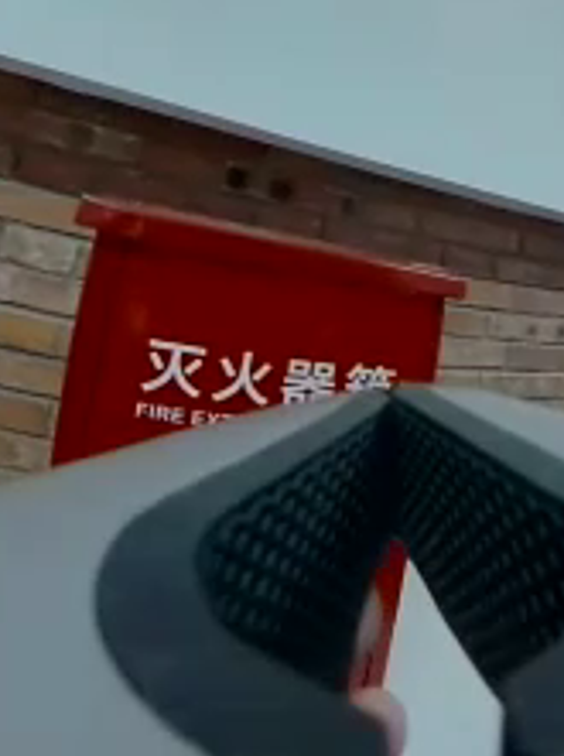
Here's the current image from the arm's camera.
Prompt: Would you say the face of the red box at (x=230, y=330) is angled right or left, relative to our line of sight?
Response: Right.

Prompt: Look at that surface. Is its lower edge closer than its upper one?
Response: No.

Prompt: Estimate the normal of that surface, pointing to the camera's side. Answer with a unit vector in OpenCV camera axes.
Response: [0.24, 0.27, -0.93]

